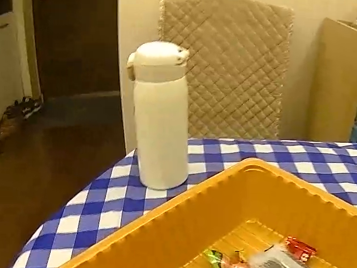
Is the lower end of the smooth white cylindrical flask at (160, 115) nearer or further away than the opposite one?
further away
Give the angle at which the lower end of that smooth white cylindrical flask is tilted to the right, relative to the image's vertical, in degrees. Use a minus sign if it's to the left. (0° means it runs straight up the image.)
3
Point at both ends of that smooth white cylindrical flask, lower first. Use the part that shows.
(165, 190) and (158, 40)
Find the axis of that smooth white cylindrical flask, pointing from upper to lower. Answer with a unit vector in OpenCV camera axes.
x=0.04, y=0.90, z=0.43
